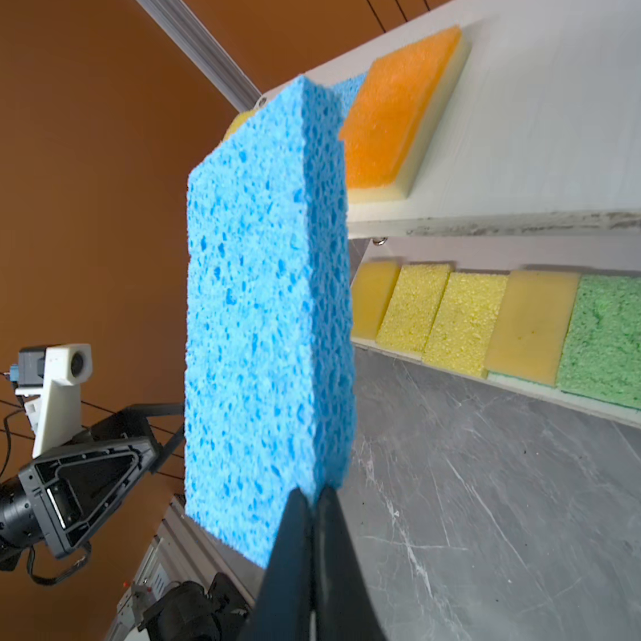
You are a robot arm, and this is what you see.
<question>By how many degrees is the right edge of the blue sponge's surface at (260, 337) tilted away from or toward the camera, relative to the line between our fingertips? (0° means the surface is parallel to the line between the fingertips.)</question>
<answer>Toward by 49°.</answer>
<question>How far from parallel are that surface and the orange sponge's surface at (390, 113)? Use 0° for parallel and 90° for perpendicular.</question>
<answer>24°.</answer>
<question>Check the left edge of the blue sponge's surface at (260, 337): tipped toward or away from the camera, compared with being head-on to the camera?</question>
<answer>Away.</answer>
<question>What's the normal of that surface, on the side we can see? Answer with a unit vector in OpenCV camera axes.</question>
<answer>(-0.74, -0.03, -0.68)</answer>
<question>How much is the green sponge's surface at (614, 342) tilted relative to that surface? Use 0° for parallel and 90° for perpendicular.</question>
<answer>24°.</answer>
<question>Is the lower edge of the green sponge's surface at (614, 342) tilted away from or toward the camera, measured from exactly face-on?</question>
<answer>Toward.</answer>
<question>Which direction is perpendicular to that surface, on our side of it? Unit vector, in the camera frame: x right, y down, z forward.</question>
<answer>(-0.63, -0.43, -0.64)</answer>
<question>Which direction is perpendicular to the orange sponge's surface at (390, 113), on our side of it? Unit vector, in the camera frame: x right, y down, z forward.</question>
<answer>(-0.61, -0.43, -0.66)</answer>
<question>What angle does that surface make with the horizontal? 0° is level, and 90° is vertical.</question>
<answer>1°.</answer>
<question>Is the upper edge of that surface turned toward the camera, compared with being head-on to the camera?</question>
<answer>No.</answer>
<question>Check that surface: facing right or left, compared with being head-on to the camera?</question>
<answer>Left.</answer>
